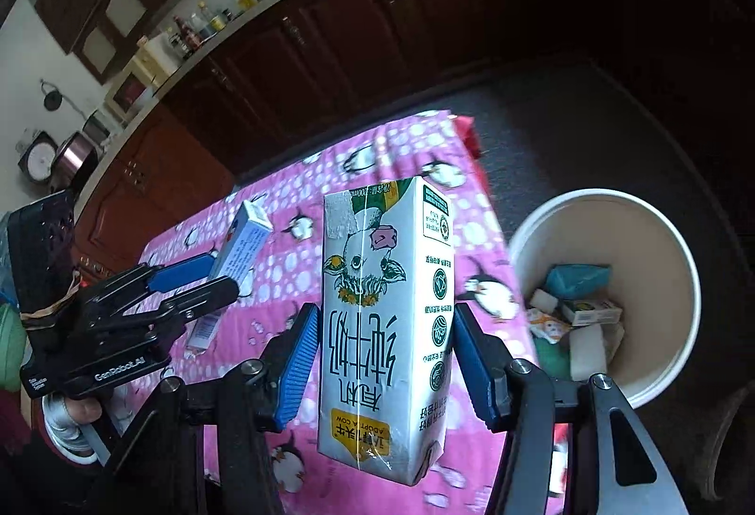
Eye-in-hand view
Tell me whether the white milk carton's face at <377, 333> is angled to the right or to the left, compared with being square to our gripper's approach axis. left
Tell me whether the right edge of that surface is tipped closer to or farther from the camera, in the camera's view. closer
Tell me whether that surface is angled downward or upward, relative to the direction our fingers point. up
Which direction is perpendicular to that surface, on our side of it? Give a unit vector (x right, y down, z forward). x=-0.52, y=-0.21, z=-0.83
